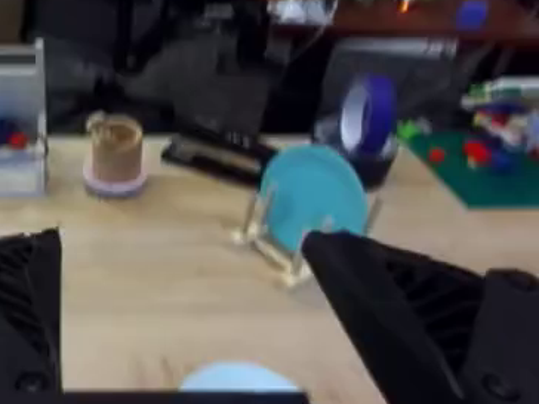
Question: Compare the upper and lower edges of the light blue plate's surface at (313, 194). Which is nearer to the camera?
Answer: upper

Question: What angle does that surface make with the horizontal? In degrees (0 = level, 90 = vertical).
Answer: 82°

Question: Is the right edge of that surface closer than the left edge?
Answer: yes

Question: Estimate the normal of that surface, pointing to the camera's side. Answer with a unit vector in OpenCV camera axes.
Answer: [-0.58, 0.24, -0.78]

